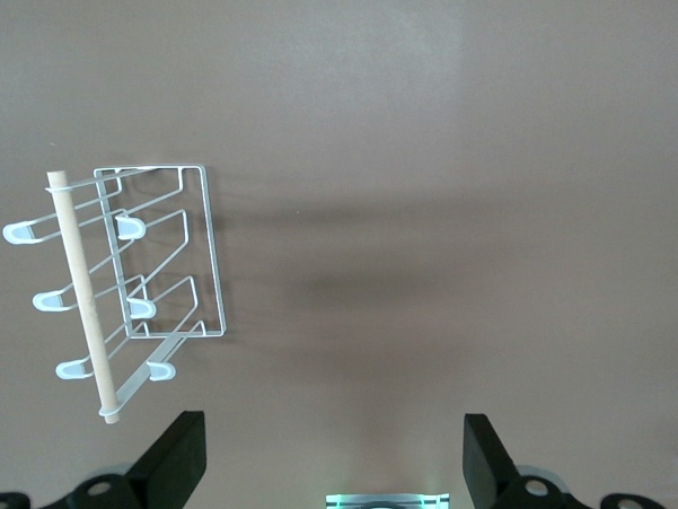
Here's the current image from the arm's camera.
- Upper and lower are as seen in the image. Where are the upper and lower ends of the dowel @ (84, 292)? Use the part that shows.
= (56, 171) and (111, 411)
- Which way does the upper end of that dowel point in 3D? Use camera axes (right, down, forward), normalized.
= x=-0.04, y=-0.95, z=-0.30
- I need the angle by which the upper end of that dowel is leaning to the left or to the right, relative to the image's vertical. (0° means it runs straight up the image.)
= to the left by 13°
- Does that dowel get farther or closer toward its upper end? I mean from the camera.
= closer
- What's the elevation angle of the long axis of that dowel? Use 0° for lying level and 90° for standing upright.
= 1°
